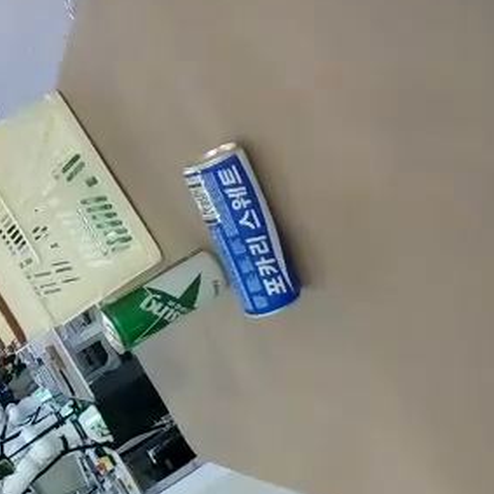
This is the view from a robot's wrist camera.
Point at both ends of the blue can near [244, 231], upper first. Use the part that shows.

[210, 151] and [275, 312]

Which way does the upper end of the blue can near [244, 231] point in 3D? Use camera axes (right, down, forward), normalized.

[-0.35, -0.89, -0.28]

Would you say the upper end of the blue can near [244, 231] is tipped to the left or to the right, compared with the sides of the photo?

to the left

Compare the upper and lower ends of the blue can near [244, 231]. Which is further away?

the lower end

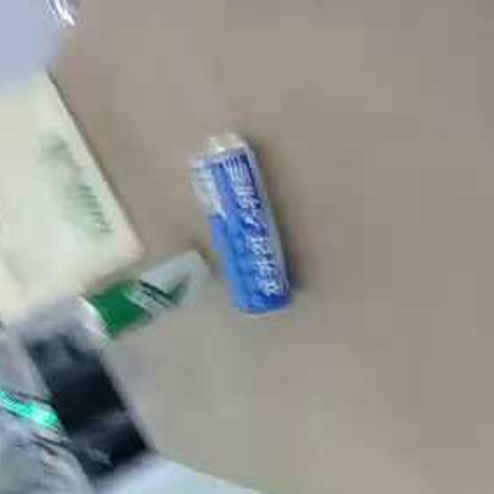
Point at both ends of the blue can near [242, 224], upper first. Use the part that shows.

[214, 136] and [267, 313]

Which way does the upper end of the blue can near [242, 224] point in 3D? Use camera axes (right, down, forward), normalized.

[-0.26, -0.93, -0.26]

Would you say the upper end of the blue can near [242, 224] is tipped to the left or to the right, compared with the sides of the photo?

to the left

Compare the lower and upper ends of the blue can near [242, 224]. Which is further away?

the lower end

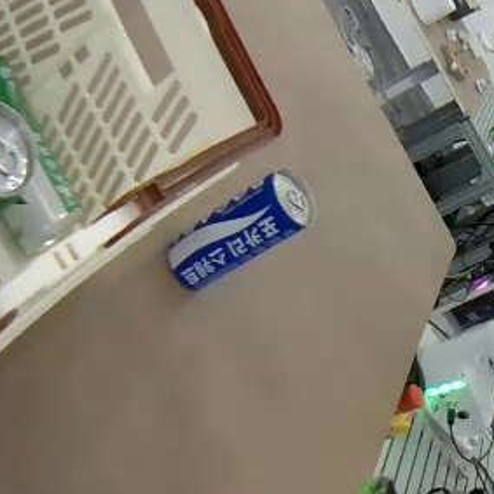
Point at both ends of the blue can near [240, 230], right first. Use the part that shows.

[307, 188] and [175, 275]

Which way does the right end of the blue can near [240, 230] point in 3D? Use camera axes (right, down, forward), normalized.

[0.73, -0.44, -0.52]

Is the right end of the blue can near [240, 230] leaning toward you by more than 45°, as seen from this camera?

no

